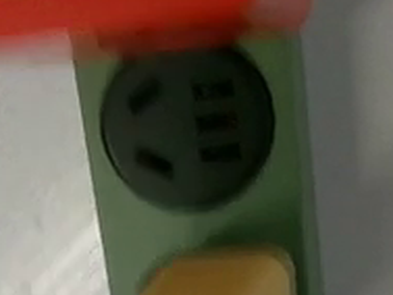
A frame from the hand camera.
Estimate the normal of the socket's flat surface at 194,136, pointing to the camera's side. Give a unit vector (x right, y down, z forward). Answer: (-0.14, 0.12, -0.98)
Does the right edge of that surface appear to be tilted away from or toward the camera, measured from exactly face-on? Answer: Toward
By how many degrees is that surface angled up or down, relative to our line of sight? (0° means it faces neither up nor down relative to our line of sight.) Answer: Down by 6 degrees
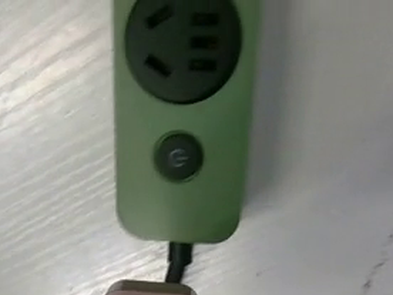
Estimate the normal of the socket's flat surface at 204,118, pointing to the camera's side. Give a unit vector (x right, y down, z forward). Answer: (-0.12, 0.21, -0.97)
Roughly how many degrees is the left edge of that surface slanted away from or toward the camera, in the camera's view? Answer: Away by 6 degrees
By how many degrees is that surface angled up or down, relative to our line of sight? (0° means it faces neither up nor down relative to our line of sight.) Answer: Down by 10 degrees
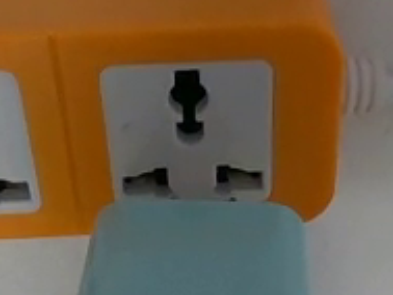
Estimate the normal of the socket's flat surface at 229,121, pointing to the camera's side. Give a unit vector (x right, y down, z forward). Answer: (0.02, 0.53, -0.85)
